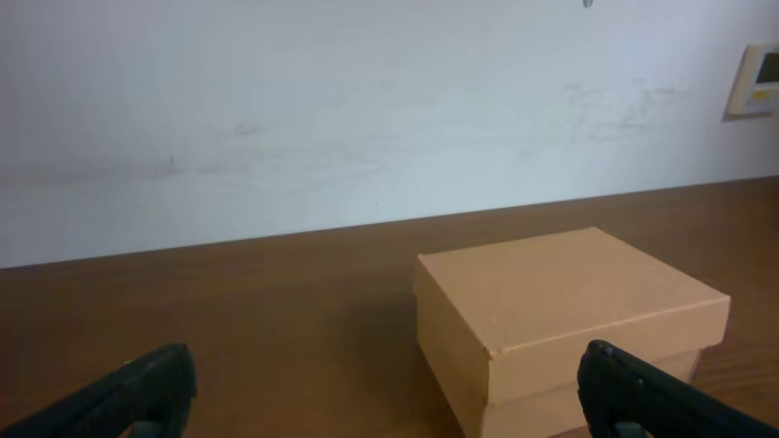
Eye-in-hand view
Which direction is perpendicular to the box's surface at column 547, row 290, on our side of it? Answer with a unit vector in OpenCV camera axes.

(-0.03, -0.92, -0.38)

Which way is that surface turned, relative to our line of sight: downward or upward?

up

